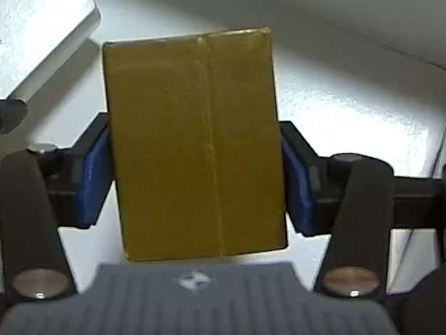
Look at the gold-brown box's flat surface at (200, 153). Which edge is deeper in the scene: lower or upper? lower
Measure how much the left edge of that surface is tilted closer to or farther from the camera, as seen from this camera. closer by 1°
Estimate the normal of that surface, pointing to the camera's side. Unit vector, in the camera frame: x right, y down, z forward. [0.07, 0.22, -0.97]
